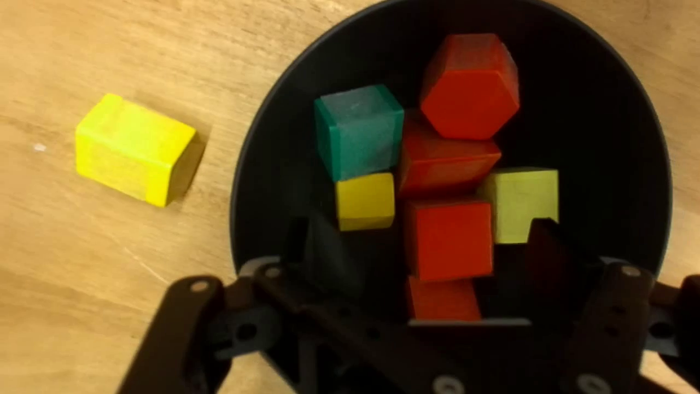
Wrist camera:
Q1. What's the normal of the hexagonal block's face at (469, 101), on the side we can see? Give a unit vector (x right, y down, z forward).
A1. [-0.11, 0.76, -0.64]

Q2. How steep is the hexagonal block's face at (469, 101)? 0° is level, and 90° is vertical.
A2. 43 degrees.

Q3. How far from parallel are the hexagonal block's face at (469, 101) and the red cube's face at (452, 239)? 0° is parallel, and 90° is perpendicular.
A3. 41 degrees.

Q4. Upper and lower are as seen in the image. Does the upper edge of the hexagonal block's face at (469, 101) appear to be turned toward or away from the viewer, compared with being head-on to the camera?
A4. Toward.

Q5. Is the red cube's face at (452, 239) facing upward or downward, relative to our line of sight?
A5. Down.

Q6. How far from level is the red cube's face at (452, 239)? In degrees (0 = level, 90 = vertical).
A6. 3 degrees.

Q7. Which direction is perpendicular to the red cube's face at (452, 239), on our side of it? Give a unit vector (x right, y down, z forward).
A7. [0.02, 0.17, -0.98]

